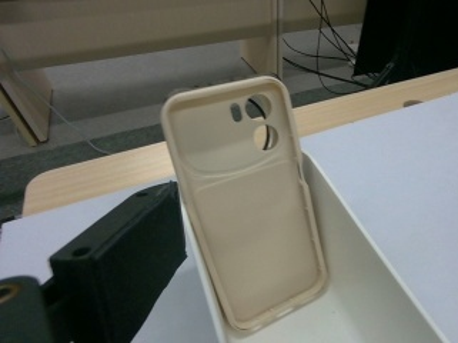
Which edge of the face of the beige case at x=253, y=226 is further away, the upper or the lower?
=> lower
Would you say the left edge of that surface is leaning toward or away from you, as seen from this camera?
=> toward
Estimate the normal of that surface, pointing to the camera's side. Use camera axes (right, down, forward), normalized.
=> (0.19, 0.11, -0.98)
